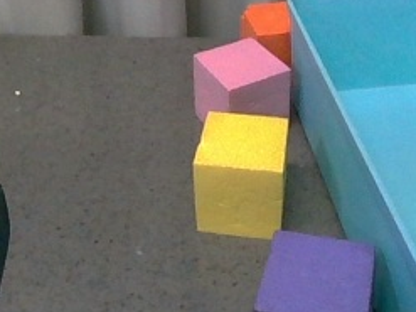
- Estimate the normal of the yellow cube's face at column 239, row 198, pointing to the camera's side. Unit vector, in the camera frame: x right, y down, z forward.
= x=-0.17, y=0.64, z=-0.75
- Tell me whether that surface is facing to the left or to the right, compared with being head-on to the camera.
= To the left
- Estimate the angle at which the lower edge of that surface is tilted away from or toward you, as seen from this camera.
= Away from me by 44°
